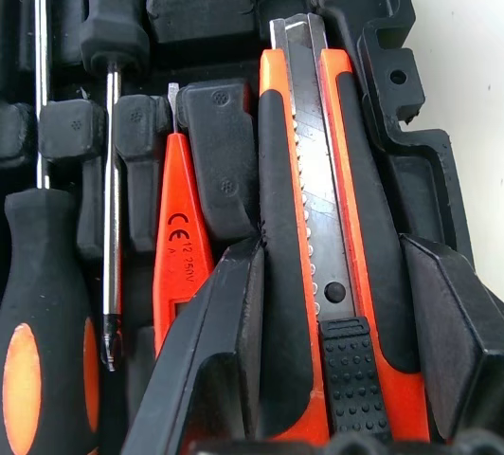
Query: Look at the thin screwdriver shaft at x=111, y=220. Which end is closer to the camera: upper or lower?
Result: lower
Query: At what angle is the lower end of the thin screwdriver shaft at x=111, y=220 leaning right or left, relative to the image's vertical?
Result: 0°
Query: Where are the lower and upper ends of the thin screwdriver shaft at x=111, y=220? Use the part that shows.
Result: x=113, y=371 and x=112, y=68
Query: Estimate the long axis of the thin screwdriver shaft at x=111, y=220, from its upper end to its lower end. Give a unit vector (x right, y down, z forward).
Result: (0.08, 0.97, -0.22)
